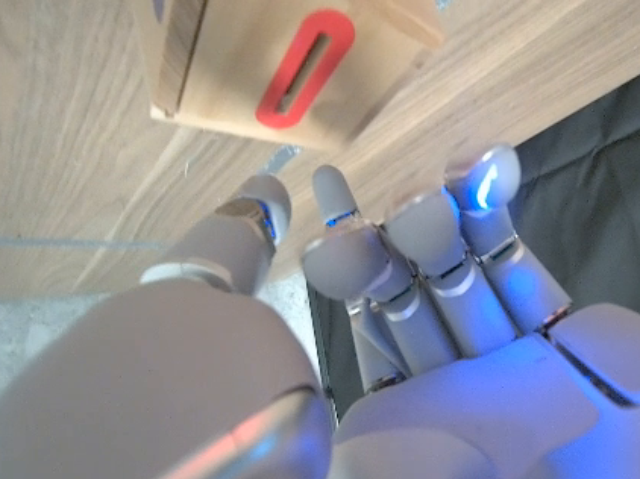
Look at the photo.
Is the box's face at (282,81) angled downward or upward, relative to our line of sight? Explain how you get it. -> Normal (right, down, forward): (0.19, 0.93, -0.31)
Result: Downward.
